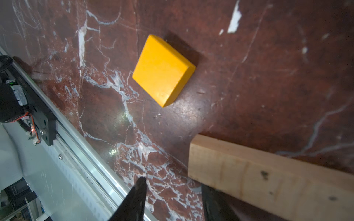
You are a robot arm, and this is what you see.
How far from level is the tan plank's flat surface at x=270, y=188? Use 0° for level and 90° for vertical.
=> 4°
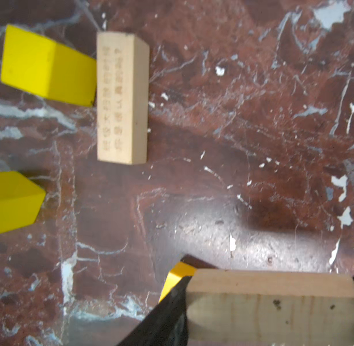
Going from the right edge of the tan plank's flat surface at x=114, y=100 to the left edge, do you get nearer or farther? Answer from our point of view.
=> farther
